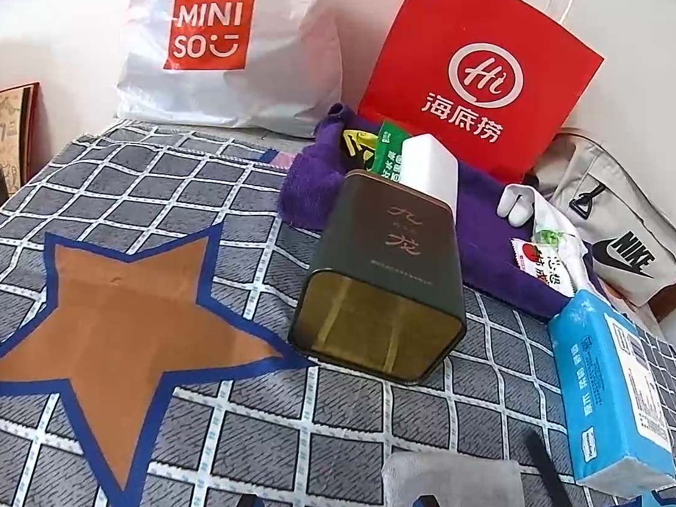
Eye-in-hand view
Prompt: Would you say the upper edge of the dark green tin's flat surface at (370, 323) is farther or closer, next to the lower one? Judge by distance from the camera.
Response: closer

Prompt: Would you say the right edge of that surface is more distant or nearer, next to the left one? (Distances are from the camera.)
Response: nearer

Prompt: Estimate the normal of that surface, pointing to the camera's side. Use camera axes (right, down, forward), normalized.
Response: x=-0.16, y=0.57, z=-0.81

